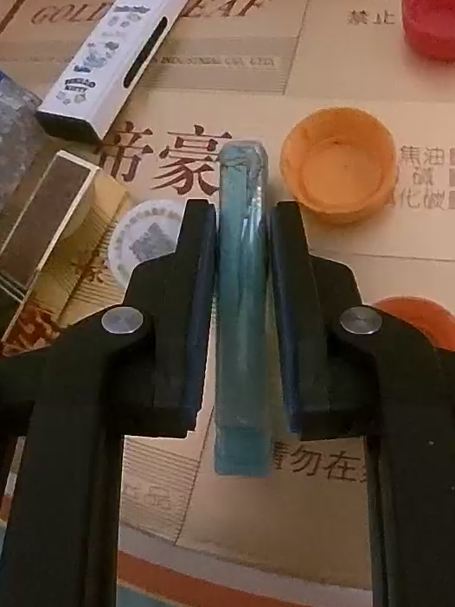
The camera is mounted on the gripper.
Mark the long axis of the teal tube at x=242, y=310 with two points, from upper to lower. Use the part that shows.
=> x=242, y=142 and x=242, y=476
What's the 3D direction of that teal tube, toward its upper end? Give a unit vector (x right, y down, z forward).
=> (0.01, -0.99, 0.15)
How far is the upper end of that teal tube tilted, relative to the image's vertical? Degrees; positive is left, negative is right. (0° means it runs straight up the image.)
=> 0
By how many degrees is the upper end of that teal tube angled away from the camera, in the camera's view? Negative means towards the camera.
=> 8
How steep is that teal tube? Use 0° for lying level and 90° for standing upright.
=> 6 degrees
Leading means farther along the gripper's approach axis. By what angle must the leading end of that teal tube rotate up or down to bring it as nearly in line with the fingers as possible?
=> turn it 42 degrees down
